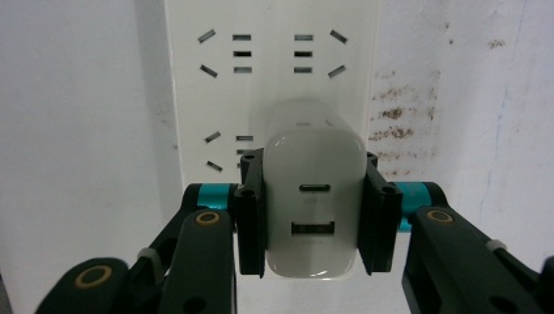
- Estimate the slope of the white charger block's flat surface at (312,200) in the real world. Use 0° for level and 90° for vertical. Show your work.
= Normal (right, down, forward): [0.02, 0.28, -0.96]
Up: [0.01, 0.29, -0.96]
Result: 1°
